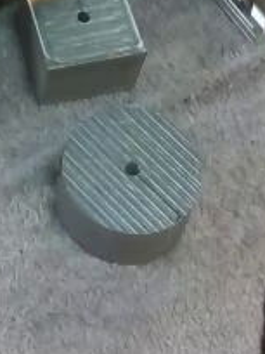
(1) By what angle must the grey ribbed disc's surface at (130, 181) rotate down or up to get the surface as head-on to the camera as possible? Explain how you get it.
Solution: Normal (right, down, forward): (0.13, -0.41, -0.90)
Result: turn it down by 24 deg
